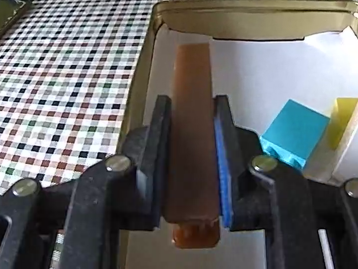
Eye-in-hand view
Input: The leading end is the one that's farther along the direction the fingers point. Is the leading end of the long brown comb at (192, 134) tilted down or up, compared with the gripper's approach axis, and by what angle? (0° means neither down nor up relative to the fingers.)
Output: up by 18°
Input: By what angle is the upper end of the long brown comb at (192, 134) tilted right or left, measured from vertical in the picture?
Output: 0°
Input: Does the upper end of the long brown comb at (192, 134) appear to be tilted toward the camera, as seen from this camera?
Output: no
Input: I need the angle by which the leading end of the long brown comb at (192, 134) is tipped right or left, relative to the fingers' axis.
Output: right by 1°
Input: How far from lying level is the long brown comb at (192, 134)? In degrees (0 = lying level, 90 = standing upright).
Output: 1°
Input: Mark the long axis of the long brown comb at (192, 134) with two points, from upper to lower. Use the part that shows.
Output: (192, 42) and (191, 224)
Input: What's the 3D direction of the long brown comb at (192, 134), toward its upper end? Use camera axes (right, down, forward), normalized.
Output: x=0.04, y=-0.80, z=0.60
